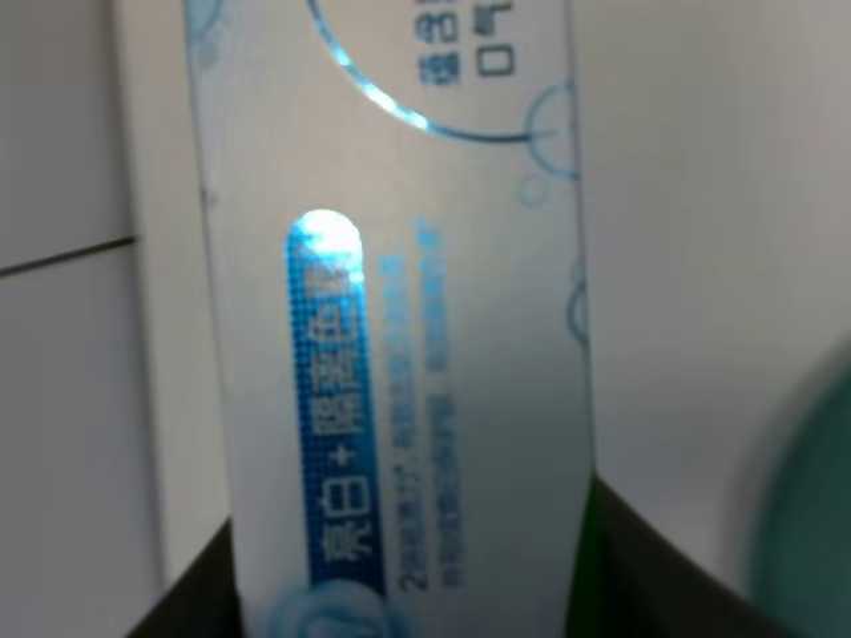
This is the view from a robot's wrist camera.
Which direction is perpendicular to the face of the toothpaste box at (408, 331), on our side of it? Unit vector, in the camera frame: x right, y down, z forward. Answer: [0.06, 0.07, -1.00]
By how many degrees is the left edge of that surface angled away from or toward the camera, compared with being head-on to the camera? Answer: 2 degrees toward
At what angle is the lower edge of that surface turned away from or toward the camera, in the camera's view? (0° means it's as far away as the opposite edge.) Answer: 5 degrees away
